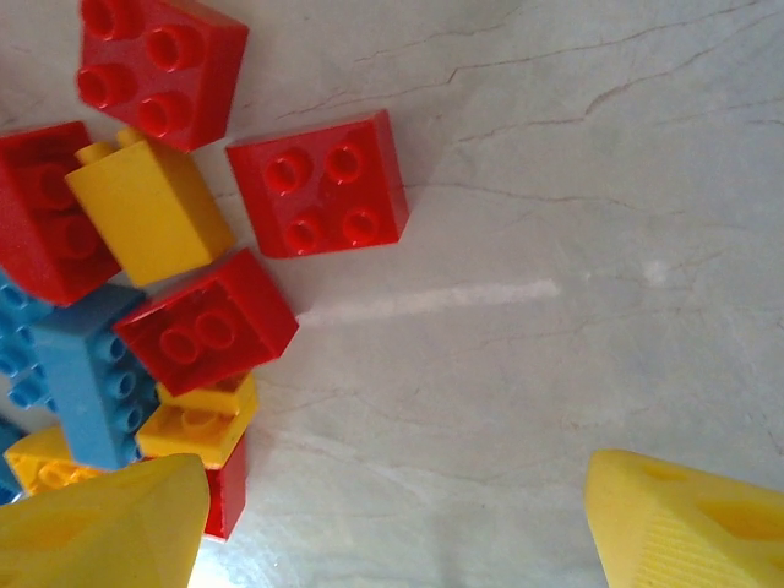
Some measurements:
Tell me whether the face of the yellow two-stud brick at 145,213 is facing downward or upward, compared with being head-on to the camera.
Down.
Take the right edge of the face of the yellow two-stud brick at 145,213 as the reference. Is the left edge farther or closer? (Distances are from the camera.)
Farther.
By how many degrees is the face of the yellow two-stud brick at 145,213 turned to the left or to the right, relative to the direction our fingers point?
9 degrees left.
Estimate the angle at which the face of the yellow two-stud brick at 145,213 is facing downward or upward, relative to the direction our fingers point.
2 degrees down.
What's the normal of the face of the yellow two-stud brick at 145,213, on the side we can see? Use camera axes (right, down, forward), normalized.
x=-0.14, y=0.47, z=-0.87
